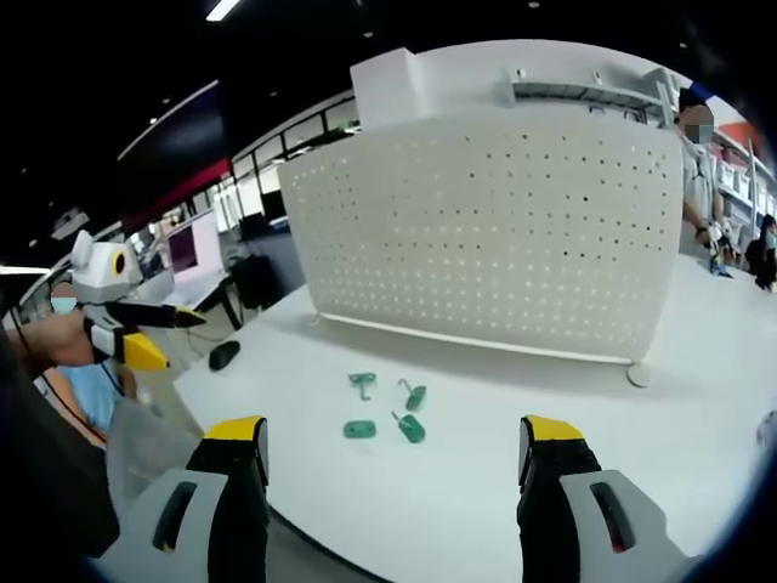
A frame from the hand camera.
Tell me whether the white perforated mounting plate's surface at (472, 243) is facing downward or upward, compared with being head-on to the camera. Downward.
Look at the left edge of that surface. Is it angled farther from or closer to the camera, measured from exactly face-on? Farther from the camera.
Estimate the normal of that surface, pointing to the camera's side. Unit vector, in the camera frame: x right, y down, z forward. [-0.49, 0.45, -0.74]
